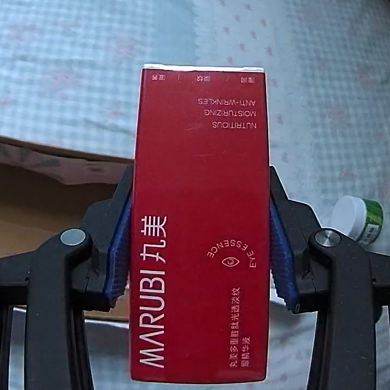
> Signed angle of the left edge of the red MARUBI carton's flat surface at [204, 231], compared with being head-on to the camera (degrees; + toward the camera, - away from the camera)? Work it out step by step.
Normal (right, down, forward): (0.04, -0.12, -0.99)
Result: 4
